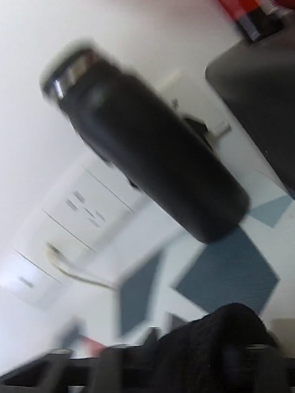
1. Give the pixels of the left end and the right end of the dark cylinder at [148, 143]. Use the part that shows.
[58, 65] and [233, 228]
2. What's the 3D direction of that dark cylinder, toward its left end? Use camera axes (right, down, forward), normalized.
[-0.72, -0.64, -0.27]
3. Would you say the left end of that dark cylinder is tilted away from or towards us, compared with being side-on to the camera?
Towards us.
